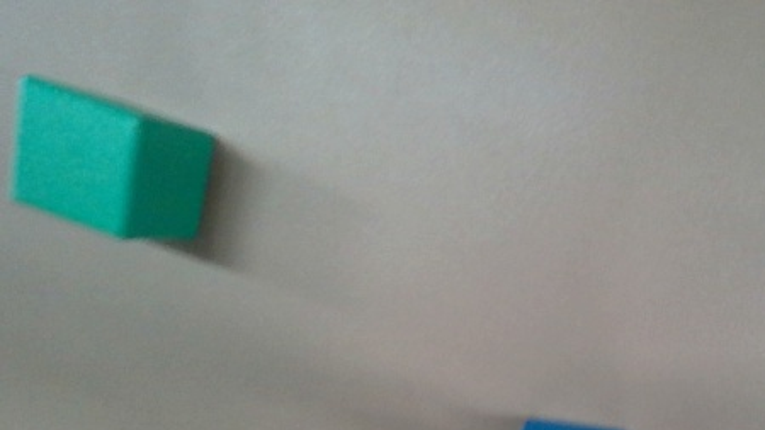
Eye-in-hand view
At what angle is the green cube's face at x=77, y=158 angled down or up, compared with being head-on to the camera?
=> Up by 2°
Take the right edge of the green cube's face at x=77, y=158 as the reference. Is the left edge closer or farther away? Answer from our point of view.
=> Farther away
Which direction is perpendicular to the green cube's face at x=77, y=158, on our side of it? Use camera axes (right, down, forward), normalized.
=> [-0.30, -0.01, -0.95]
